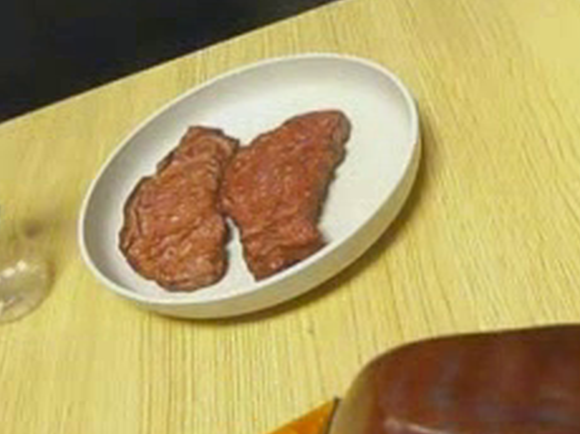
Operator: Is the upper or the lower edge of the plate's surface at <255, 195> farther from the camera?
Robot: the upper edge
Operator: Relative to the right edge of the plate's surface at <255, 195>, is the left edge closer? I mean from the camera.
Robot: no
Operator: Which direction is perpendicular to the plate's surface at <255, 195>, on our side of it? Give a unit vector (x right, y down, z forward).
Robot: x=-0.37, y=-0.66, z=-0.65
